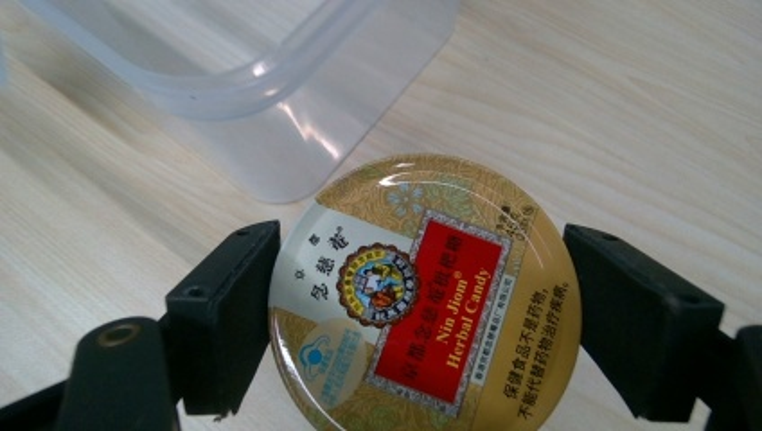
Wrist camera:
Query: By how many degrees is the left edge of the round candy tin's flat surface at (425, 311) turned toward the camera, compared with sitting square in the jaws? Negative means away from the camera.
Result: 1
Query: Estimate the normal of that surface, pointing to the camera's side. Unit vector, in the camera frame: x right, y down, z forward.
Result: x=0.03, y=-0.18, z=-0.98
